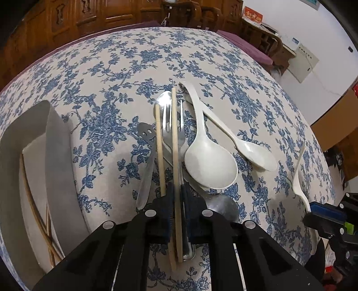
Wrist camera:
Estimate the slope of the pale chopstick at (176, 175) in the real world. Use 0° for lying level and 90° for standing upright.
3°.
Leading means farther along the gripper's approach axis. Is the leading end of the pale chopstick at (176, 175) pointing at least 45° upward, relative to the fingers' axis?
Yes.
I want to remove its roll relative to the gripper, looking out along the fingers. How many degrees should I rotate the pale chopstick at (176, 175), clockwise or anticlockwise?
Turn it clockwise by 3°.
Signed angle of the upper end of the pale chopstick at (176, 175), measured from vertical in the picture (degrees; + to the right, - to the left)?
-2
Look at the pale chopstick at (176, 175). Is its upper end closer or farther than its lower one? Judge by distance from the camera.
Farther.
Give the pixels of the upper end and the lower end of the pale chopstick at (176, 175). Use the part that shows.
(173, 87) and (180, 262)
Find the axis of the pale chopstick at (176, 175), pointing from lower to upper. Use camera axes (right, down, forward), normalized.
[-0.04, -0.92, 0.40]
